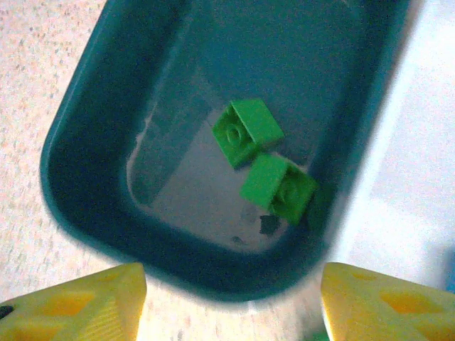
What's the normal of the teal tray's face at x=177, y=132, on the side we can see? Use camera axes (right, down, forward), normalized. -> x=-0.19, y=-0.17, z=-0.97
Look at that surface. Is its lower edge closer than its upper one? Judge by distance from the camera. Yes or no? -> yes
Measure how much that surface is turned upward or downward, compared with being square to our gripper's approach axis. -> up by 35°
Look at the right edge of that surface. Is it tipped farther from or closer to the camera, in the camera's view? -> closer
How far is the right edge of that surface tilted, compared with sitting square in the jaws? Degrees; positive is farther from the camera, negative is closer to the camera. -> -10
